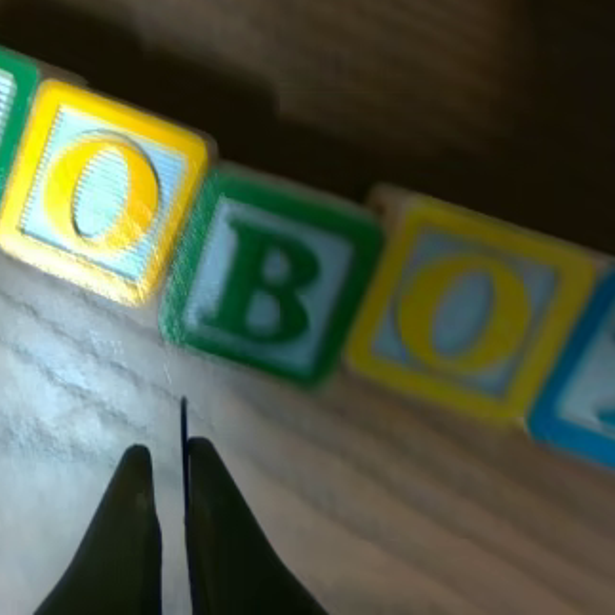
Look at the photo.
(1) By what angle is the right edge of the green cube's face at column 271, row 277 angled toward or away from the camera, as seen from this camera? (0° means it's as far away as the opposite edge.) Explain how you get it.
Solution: Normal (right, down, forward): [0.07, 0.24, -0.97]
Result: 1 degree away.
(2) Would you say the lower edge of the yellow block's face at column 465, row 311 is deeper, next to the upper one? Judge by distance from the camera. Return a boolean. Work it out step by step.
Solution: Normal (right, down, forward): [0.06, 0.23, -0.97]
Result: True
